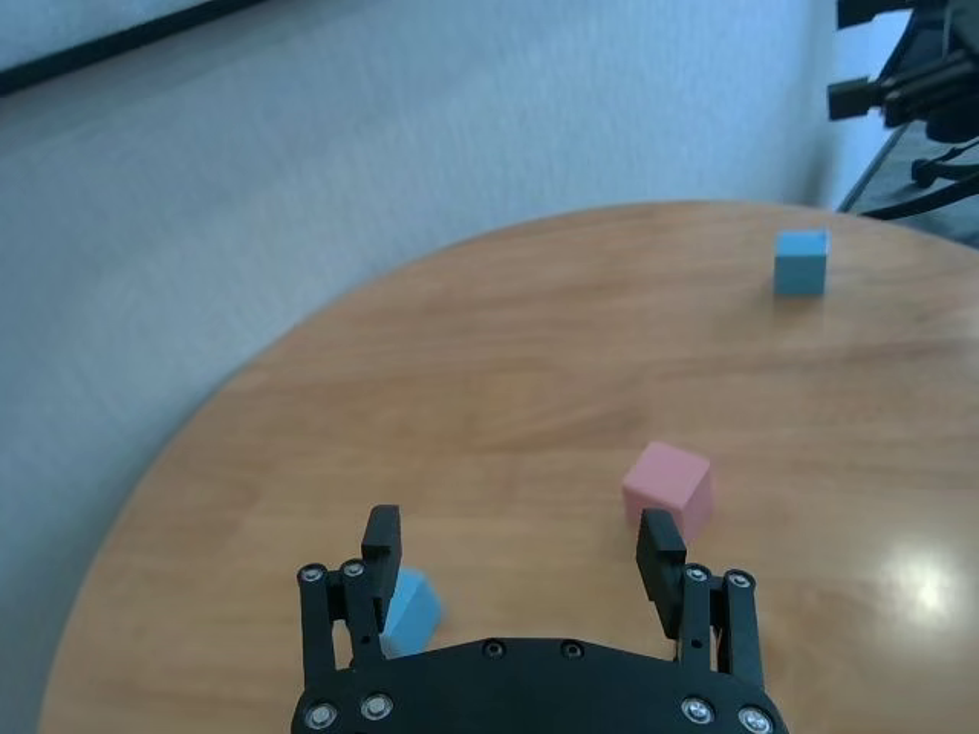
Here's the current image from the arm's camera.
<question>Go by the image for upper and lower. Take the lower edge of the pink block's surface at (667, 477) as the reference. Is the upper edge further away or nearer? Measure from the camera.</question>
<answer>further away</answer>
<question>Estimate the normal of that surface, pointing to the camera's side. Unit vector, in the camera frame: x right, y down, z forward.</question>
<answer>x=-0.27, y=-0.75, z=-0.60</answer>
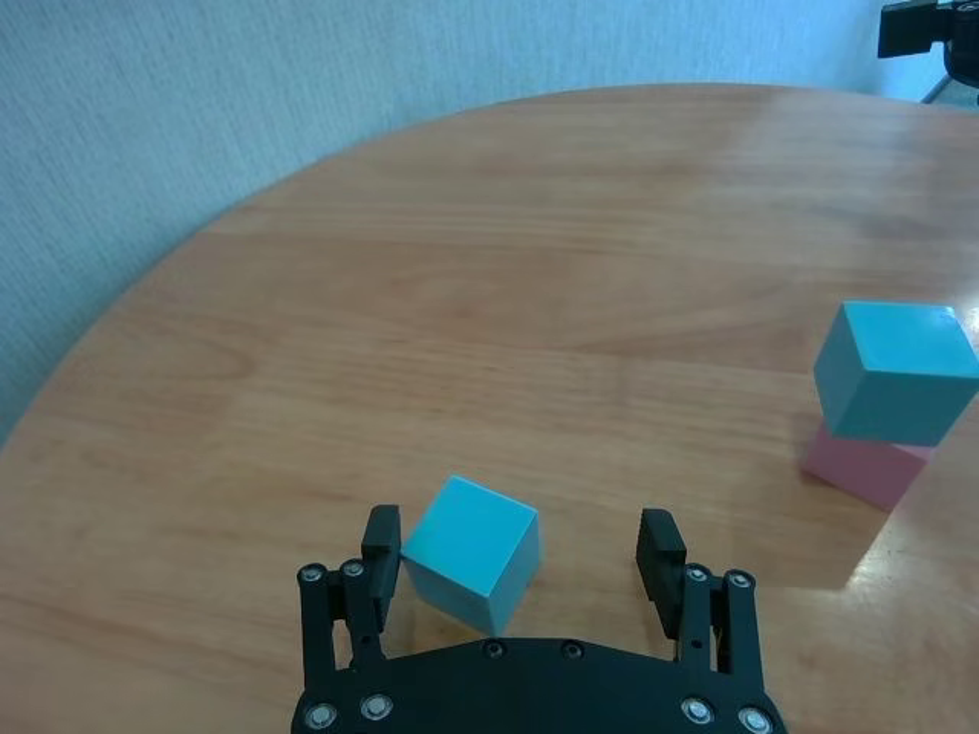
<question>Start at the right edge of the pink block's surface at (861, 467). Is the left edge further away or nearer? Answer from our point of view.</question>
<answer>further away</answer>
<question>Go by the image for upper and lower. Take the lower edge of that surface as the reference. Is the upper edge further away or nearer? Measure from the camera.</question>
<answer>nearer</answer>
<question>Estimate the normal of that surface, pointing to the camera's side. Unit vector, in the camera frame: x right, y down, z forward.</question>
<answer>x=-0.65, y=0.59, z=-0.48</answer>
